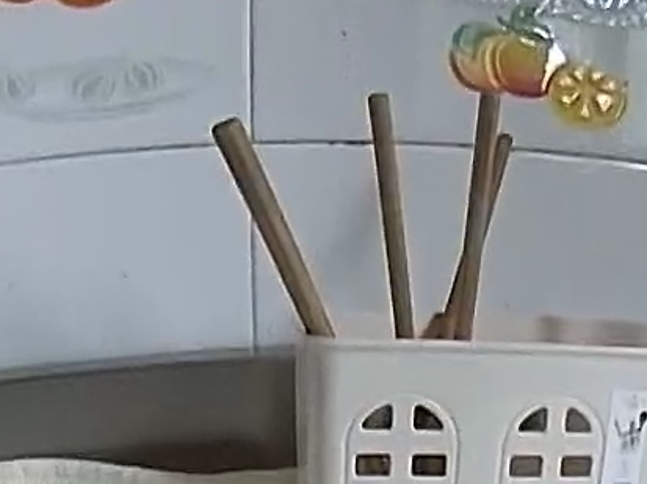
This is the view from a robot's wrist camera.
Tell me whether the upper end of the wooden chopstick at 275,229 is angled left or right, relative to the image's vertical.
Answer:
Left
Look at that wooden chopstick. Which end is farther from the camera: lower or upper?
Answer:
The lower end
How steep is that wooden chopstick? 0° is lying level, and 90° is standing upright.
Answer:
61 degrees
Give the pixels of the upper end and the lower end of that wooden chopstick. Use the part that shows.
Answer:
224,120 and 324,339
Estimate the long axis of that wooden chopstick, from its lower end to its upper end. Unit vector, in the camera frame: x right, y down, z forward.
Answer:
[-0.34, -0.84, -0.42]
